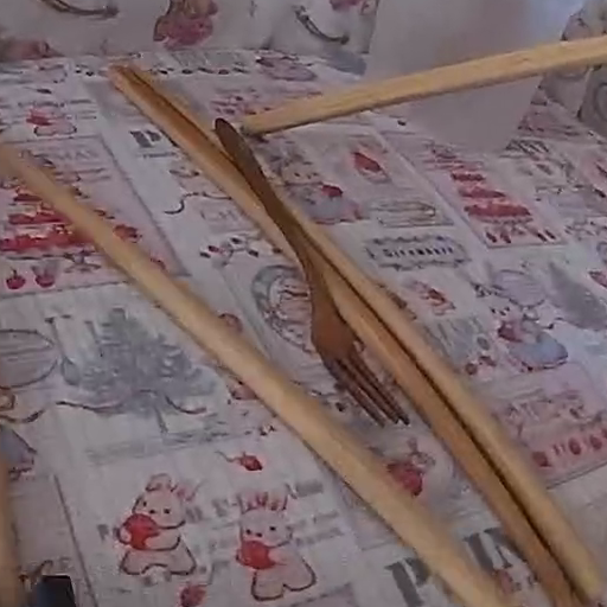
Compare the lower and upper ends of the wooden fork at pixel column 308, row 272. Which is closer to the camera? Lower.
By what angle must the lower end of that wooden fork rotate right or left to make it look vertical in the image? Turn it left by 26°.
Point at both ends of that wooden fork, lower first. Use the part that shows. column 380, row 435 and column 224, row 115
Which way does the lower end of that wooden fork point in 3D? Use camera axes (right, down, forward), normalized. (0.34, 0.74, -0.59)
